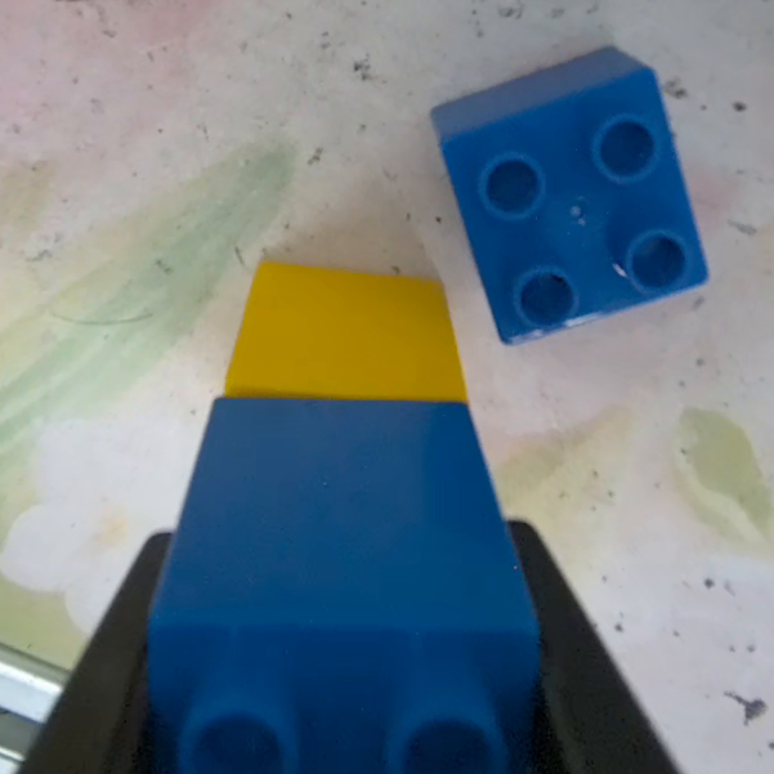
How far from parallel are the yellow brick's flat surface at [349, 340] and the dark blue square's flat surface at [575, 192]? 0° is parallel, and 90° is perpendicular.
89°

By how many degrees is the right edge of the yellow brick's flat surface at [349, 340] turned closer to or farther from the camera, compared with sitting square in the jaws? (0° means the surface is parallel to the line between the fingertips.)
farther by 3°

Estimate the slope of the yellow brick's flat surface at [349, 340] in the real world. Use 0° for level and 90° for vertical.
88°

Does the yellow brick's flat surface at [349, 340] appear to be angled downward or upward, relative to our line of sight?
up

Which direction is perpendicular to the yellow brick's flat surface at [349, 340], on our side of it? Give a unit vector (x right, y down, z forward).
(0.08, -0.89, -0.45)

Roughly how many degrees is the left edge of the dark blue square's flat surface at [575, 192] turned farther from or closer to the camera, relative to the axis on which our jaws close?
farther by 1°

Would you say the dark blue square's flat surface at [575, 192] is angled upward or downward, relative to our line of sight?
down

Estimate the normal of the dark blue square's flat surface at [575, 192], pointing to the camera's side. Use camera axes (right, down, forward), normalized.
(0.05, 0.44, -0.90)

